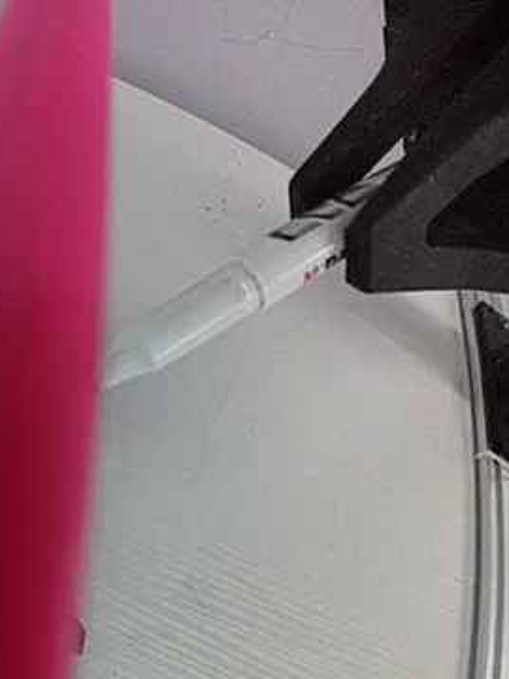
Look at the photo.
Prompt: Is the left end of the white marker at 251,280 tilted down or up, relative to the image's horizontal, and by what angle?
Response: down by 35°

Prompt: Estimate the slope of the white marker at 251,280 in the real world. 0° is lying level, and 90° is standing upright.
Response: 29°

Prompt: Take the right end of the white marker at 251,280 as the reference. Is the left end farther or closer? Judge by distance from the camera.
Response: closer

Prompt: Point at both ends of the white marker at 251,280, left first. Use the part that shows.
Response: 102,383 and 399,176

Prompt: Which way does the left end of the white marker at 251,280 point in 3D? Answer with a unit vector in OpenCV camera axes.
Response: [-0.76, 0.54, -0.36]

